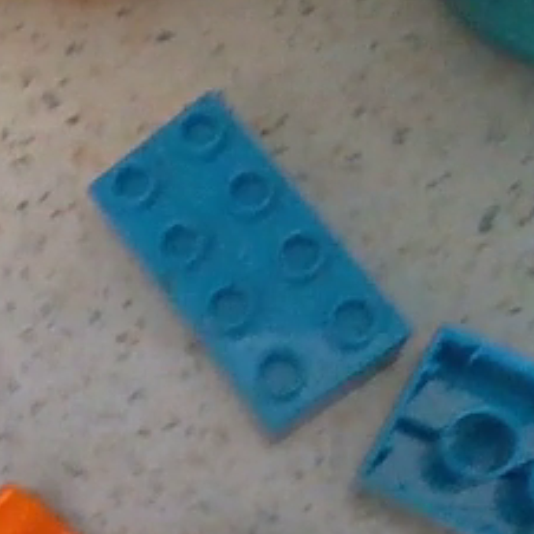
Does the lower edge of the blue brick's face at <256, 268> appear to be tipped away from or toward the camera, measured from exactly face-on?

toward the camera

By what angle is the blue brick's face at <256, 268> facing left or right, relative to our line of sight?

3° left

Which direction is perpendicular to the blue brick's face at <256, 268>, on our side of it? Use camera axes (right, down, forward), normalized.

(-0.05, -0.28, -0.96)

